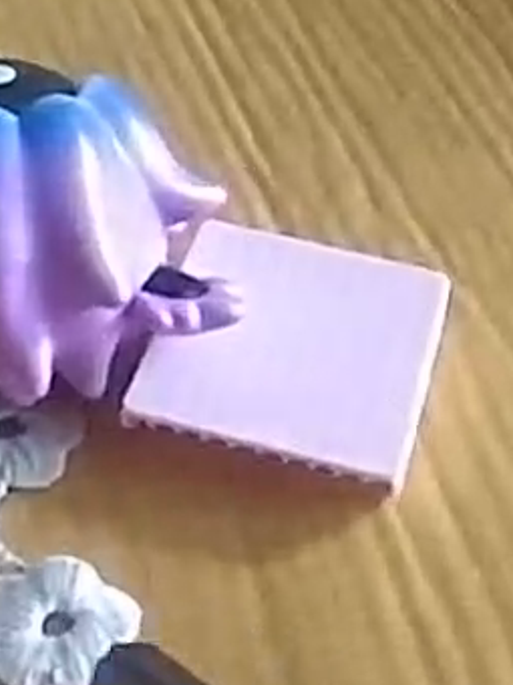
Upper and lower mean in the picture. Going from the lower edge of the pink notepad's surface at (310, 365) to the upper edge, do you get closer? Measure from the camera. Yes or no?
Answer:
No
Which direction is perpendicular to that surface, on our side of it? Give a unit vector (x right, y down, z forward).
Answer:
x=0.08, y=-0.65, z=-0.76
